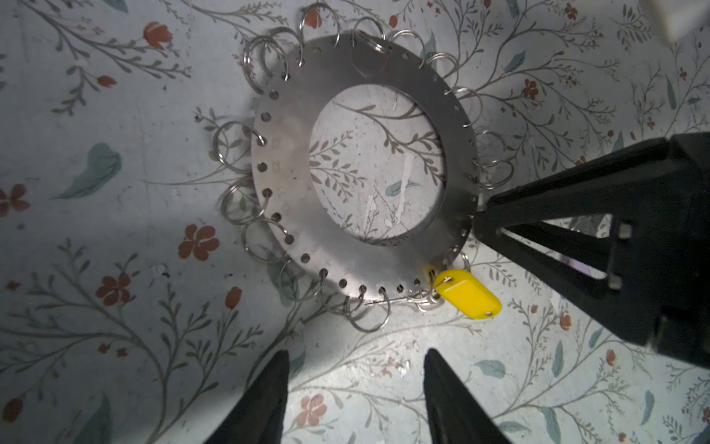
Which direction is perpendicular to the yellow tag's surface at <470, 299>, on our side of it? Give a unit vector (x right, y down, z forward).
x=-0.07, y=0.44, z=-0.90

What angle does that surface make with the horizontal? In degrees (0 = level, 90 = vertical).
37°

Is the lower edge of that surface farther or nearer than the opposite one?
Farther

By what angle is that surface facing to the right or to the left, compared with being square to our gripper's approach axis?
5° left

